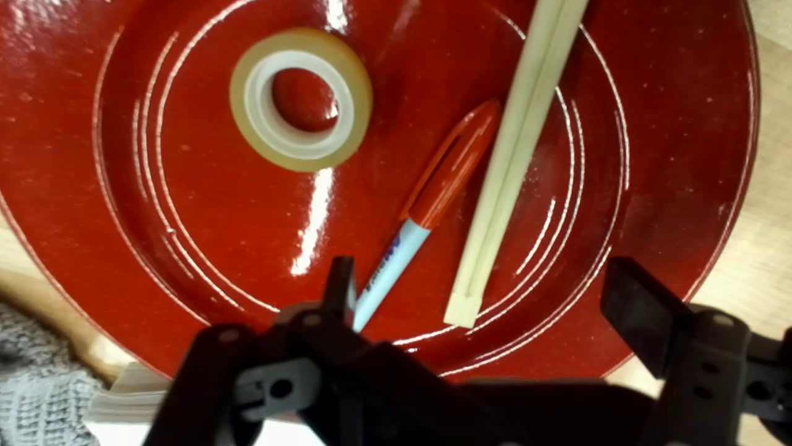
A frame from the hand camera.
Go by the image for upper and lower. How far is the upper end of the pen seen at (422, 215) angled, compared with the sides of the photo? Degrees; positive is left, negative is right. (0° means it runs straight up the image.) -31
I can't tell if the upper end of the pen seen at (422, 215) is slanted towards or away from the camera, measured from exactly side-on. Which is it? Towards
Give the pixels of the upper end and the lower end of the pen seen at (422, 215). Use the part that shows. (492, 97) and (353, 329)
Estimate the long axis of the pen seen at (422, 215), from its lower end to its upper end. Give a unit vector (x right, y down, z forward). x=0.44, y=-0.77, z=-0.45
